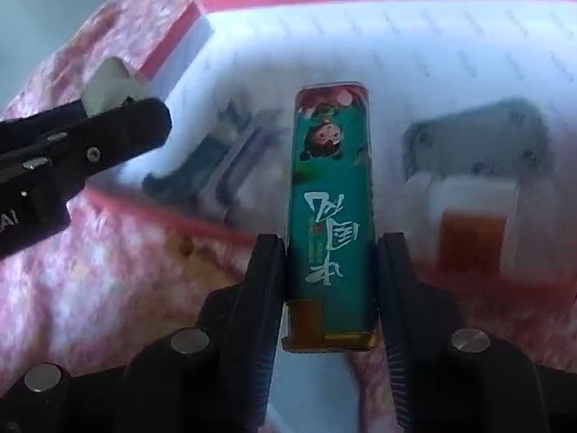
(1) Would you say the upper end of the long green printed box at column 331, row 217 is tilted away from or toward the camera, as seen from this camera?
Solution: away
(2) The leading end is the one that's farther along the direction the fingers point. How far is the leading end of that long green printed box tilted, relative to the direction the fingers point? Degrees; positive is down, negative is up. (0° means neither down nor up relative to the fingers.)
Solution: -39
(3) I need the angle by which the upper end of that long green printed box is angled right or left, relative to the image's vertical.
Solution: 0°
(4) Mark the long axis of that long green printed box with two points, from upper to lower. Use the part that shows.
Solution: column 330, row 82 and column 332, row 352
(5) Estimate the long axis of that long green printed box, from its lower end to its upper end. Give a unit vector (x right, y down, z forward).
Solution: x=0.04, y=-0.90, z=0.43
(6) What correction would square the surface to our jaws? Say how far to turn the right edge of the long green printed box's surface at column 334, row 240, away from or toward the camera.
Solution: turn it away from the camera by 5°
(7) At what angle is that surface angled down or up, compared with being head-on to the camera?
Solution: up by 22°
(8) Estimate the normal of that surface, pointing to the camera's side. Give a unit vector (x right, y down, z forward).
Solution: x=-0.16, y=-0.42, z=-0.89
